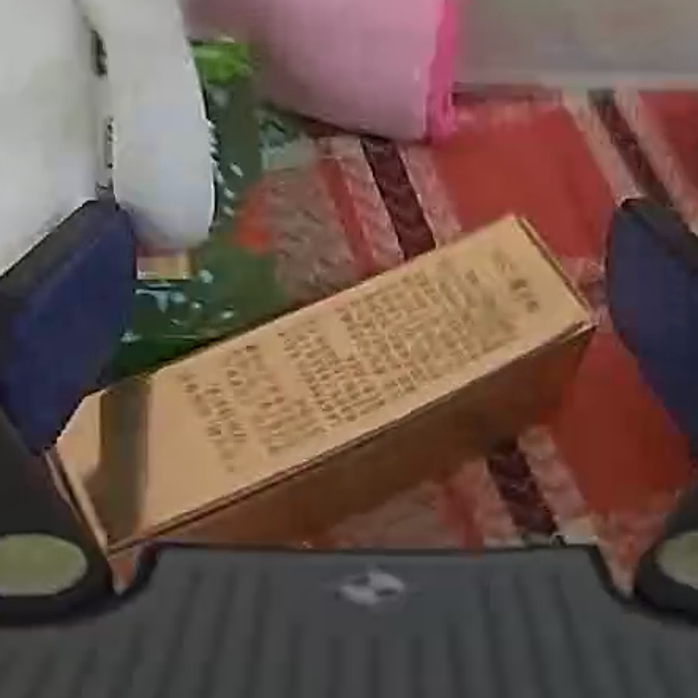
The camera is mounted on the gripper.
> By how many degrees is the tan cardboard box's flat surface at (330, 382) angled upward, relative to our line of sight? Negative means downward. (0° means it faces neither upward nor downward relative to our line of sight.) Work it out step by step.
Normal (right, down, forward): [0.29, -0.12, -0.95]
Result: 6
